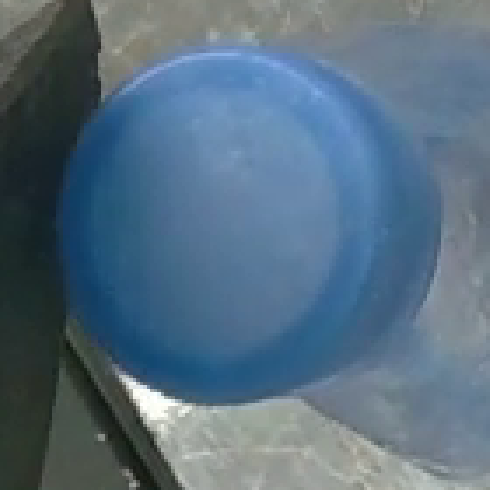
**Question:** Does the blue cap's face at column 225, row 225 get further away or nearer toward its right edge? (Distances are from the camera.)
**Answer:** Nearer.

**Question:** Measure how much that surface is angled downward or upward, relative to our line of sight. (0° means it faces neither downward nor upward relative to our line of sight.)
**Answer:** 0 degrees.

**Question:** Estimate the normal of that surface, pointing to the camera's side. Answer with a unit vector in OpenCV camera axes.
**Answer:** [-0.31, 0.02, -0.95]

